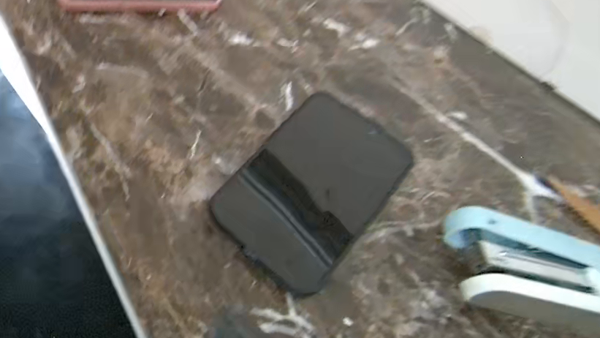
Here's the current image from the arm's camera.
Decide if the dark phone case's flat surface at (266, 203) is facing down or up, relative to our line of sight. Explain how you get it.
Normal (right, down, forward): (0.40, -0.50, -0.76)
Result: up
